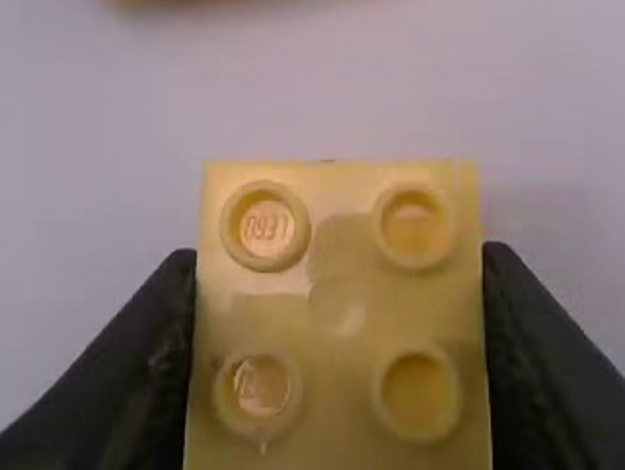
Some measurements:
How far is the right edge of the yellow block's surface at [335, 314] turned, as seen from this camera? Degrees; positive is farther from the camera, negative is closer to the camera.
-3
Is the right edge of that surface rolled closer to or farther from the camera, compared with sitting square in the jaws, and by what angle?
closer by 2°
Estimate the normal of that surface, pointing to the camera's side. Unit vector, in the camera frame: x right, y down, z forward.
(-0.08, -0.08, -0.99)
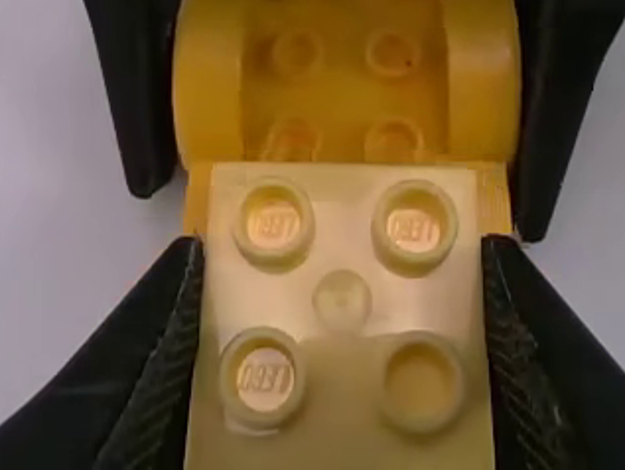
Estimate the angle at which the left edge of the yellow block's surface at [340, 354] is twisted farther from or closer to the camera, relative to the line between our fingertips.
0°
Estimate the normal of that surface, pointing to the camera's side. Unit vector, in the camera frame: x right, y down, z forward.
(-0.02, -0.20, -0.98)
